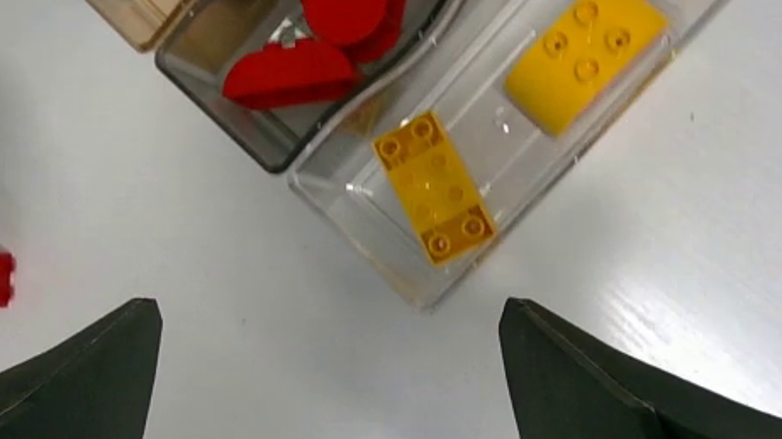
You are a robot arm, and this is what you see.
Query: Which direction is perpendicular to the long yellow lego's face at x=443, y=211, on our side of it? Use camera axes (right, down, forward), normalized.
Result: x=-0.16, y=-0.04, z=-0.99
